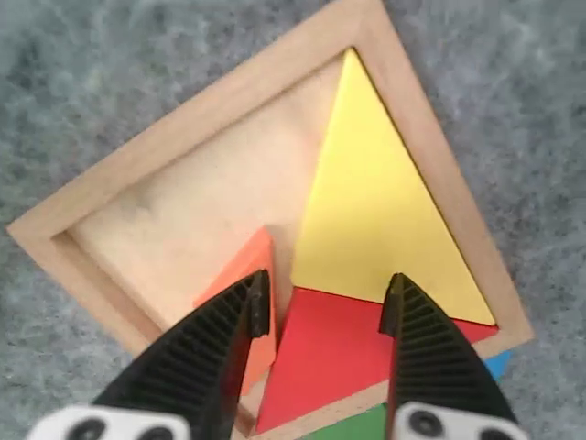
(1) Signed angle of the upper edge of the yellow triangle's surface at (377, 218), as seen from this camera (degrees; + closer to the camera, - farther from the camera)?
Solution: 25
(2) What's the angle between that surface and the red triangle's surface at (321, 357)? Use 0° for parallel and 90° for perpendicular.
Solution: 2°.
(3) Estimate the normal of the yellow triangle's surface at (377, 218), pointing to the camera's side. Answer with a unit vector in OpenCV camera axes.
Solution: x=-0.01, y=0.42, z=-0.91
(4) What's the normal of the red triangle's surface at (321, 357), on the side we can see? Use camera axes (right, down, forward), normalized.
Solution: x=-0.04, y=0.40, z=-0.92
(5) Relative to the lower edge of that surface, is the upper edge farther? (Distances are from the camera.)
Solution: No.
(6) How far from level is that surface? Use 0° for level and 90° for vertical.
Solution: 3°.
